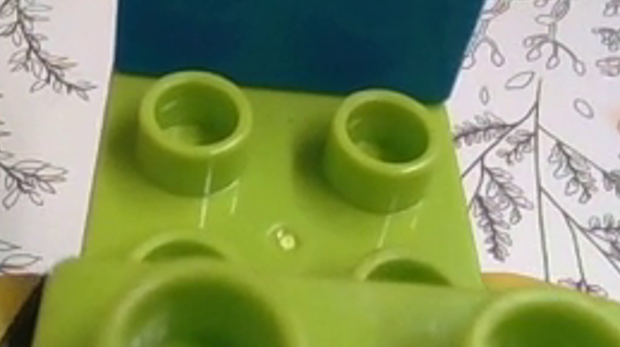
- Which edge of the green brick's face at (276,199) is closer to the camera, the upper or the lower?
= lower
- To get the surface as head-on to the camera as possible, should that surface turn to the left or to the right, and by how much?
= turn it 9° left
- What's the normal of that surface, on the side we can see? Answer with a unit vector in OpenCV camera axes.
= [0.15, -0.60, -0.78]
